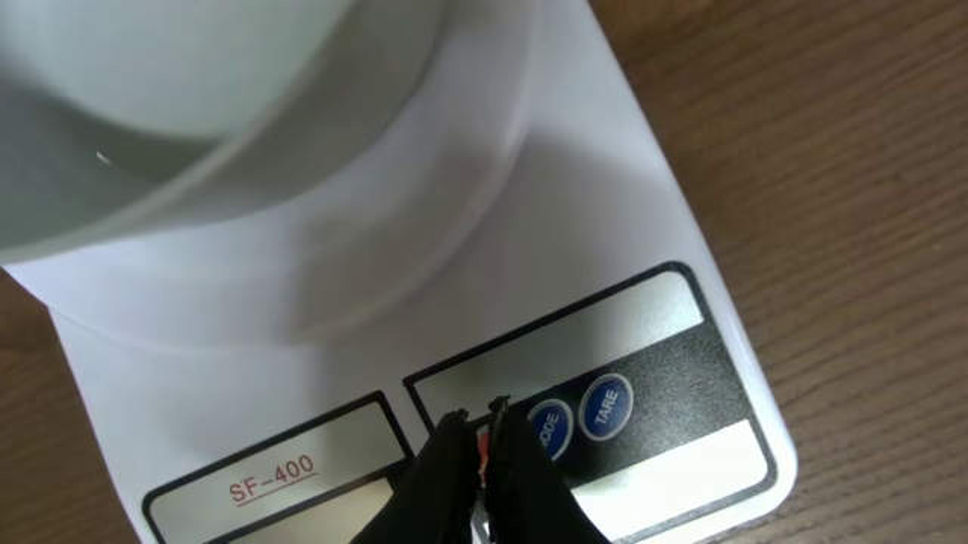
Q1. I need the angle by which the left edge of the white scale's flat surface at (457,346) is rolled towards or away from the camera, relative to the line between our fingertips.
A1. 4° away

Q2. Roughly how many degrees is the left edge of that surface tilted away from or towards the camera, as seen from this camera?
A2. 8° away

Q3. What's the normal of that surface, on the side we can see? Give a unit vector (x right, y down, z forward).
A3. (-0.08, 0.04, -1.00)

